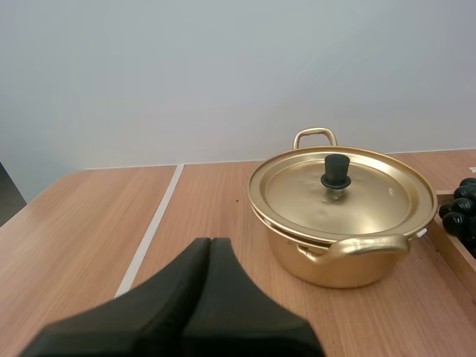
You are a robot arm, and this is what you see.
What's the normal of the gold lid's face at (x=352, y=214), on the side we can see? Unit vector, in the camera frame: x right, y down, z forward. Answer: [-0.08, -0.86, -0.50]
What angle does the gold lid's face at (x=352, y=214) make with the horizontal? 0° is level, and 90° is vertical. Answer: 1°
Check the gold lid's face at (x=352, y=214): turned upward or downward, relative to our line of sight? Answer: upward
